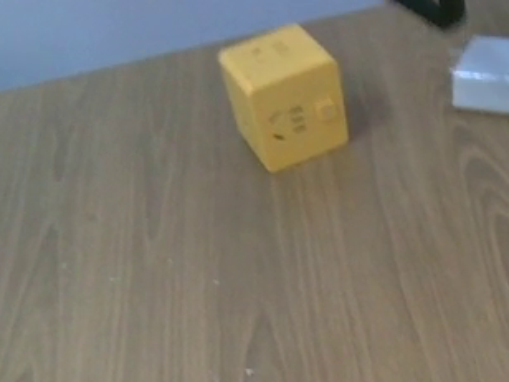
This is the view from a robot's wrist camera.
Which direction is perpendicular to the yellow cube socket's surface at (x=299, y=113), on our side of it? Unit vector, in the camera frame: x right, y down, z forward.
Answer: (0.31, 0.50, -0.81)
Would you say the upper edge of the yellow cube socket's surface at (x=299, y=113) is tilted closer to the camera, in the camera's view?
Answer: yep
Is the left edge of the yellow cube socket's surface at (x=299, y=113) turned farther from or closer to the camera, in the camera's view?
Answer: closer
